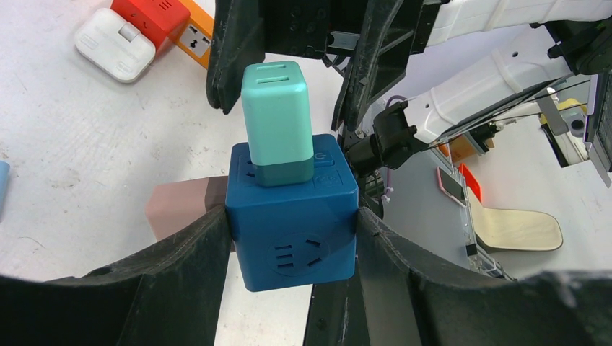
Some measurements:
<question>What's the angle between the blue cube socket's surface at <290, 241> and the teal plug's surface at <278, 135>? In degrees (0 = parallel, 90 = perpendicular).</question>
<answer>5 degrees.</answer>
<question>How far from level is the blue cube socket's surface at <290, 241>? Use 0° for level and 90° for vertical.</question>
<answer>63 degrees.</answer>
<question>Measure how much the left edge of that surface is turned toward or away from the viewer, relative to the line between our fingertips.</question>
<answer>Toward the viewer by 7 degrees.</answer>
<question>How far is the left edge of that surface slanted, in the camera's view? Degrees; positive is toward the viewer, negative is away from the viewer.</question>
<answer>6</answer>
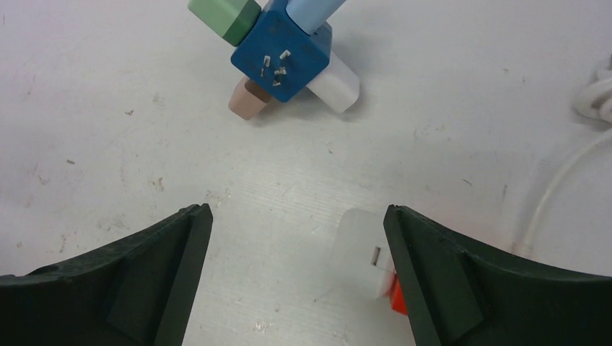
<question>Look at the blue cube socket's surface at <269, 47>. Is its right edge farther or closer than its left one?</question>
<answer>Closer.</answer>
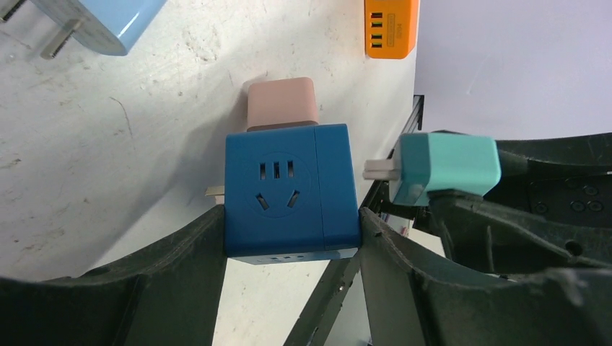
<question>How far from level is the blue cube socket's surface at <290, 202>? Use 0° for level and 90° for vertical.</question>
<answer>73 degrees.</answer>
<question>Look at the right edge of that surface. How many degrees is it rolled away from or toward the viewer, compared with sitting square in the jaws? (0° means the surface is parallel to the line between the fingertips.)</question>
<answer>Toward the viewer by 3 degrees.</answer>
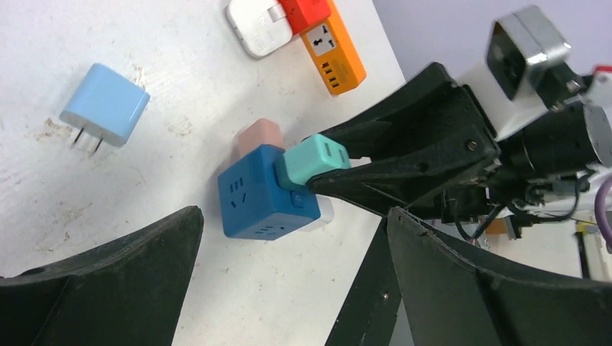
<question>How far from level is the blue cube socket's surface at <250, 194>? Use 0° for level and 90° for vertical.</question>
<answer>84 degrees.</answer>
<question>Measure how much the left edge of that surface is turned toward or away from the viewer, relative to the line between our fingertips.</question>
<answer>Away from the viewer by 37 degrees.</answer>
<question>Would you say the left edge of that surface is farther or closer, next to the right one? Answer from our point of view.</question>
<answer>Farther.</answer>
